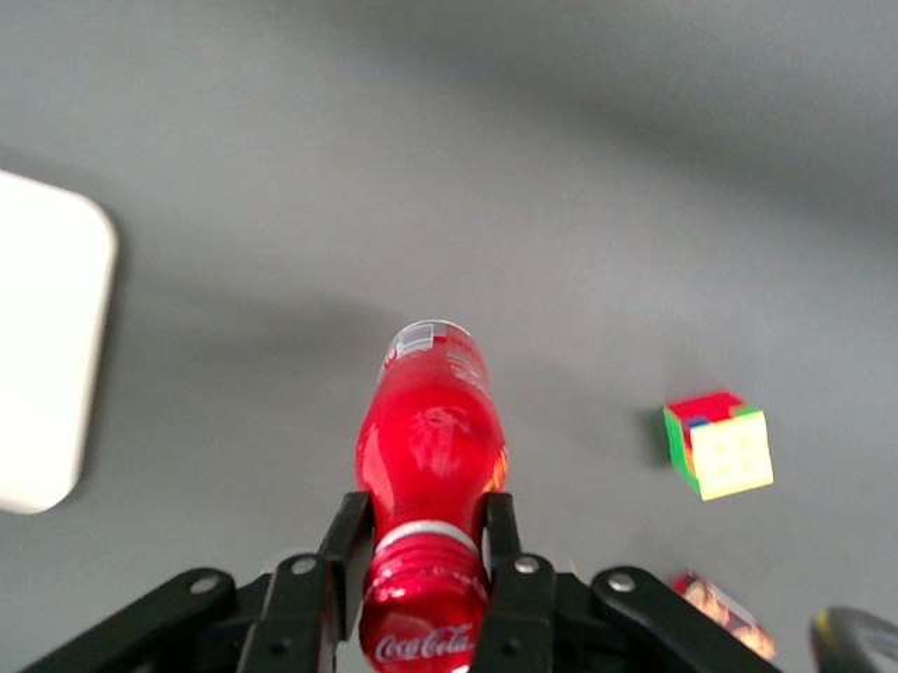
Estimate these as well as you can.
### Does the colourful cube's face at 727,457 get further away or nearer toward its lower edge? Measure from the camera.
further away

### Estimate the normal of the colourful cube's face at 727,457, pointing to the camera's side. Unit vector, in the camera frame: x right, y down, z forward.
x=0.00, y=0.17, z=-0.98

